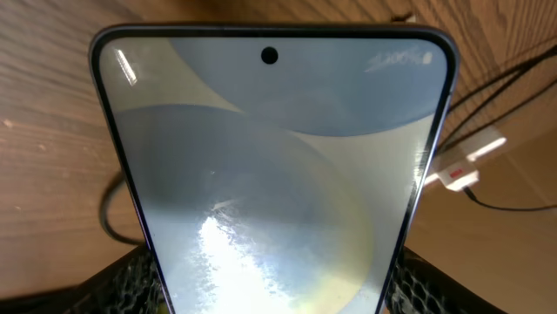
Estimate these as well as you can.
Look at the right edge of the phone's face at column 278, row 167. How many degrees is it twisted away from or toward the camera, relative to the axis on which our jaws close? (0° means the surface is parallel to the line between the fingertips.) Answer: toward by 2°
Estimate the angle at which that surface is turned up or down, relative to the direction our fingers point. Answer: down by 3°
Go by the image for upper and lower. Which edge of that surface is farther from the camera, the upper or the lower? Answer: lower
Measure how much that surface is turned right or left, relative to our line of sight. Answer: left by 3°
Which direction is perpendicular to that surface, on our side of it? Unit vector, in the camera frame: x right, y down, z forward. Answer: x=-0.04, y=0.48, z=-0.88
